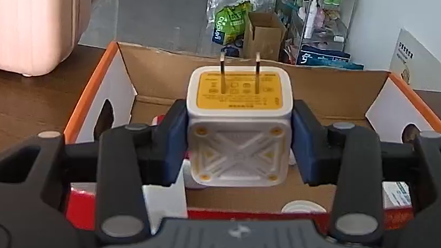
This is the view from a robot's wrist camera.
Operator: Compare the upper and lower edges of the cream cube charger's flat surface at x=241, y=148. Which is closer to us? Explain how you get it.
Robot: Normal (right, down, forward): (-0.03, 0.62, -0.78)
Result: upper
